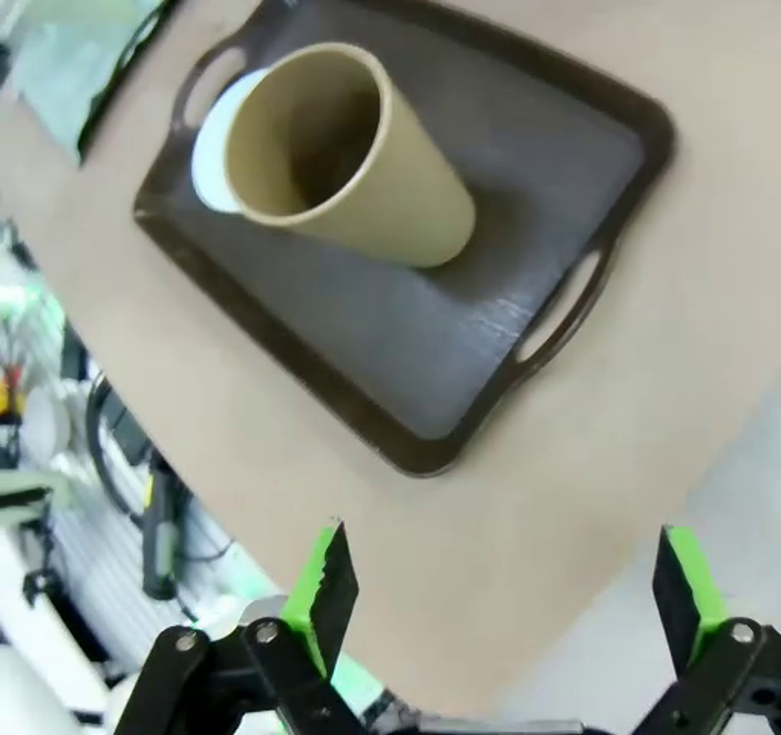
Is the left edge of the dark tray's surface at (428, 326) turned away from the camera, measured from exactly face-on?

yep

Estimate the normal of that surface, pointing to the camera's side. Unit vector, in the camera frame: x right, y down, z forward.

(-0.43, -0.02, -0.90)

